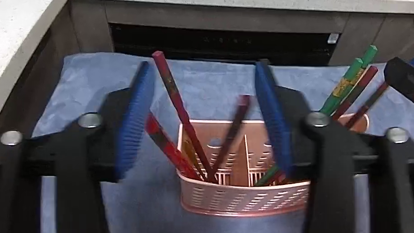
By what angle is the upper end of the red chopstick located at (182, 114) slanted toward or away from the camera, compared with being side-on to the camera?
Toward the camera by 39 deg.
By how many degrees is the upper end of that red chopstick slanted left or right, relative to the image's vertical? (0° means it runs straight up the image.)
Left by 24 deg.
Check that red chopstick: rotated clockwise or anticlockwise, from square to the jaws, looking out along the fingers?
Anticlockwise.
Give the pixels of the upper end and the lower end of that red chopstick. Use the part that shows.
(156, 51) and (211, 175)
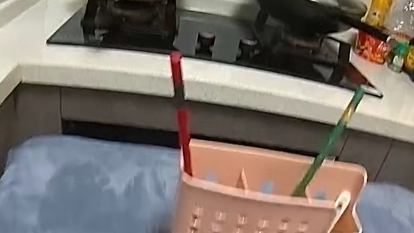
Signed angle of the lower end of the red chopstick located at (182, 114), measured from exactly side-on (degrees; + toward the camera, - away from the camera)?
-32
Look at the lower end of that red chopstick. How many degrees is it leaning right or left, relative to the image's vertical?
Right by 7 deg.
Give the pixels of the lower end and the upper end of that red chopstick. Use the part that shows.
(188, 177) and (174, 51)
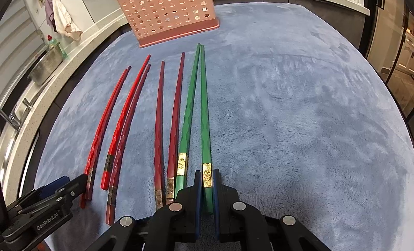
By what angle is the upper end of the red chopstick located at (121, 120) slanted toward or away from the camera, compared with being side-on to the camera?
Away from the camera by 39 deg.
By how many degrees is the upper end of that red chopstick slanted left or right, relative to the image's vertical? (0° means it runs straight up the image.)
Right by 19 deg.
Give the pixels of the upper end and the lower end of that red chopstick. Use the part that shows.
(149, 54) and (104, 189)
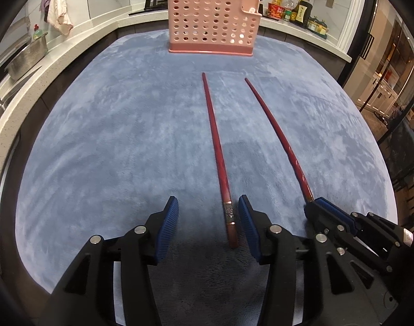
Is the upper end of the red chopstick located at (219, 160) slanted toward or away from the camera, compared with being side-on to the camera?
Away from the camera.
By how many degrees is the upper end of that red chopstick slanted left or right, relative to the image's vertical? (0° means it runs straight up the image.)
Left by 10 deg.
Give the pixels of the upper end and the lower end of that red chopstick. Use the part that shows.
(203, 72) and (234, 248)
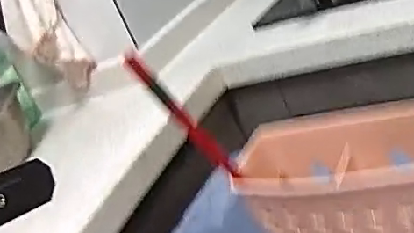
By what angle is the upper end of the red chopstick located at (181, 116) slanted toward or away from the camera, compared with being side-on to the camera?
Toward the camera by 12 deg.
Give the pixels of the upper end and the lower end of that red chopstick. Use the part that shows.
(127, 53) and (237, 177)
